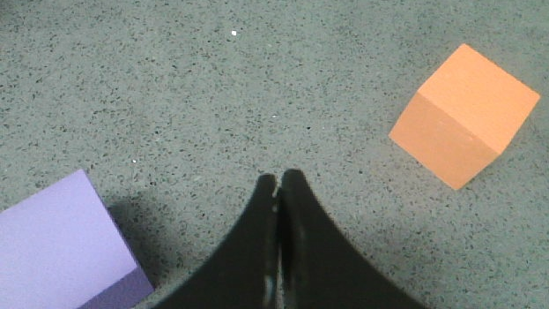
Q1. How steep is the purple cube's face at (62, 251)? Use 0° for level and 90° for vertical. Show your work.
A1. Normal (right, down, forward): (0.11, -0.41, -0.91)
Up: (0.11, -0.42, -0.90)
Result: 1 degree

